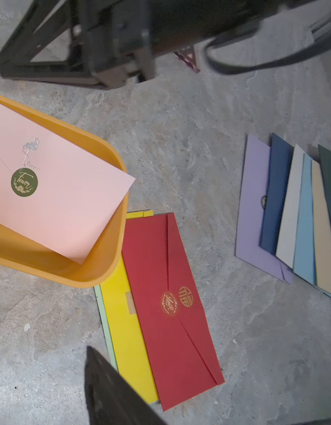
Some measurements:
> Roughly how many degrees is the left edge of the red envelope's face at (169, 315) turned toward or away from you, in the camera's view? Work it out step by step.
Normal (right, down, forward): (0.72, -0.25, -0.65)
Result: 47° toward
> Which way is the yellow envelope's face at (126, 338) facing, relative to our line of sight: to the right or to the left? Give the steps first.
Normal (right, down, forward): (0.71, -0.23, -0.67)
Result: right
